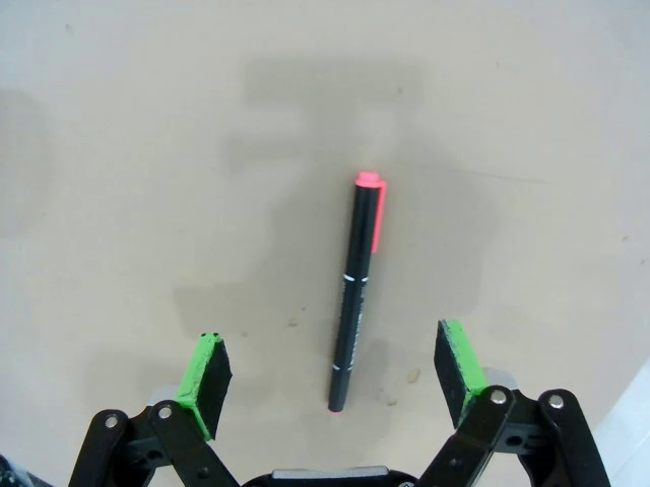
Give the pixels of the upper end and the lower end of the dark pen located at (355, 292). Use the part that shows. (372, 171) and (334, 411)
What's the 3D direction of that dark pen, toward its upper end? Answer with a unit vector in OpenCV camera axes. (0.11, -0.94, -0.34)
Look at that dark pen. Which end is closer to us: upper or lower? the upper end
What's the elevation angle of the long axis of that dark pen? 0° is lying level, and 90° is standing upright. 2°
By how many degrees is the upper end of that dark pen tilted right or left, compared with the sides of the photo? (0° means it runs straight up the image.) right by 9°
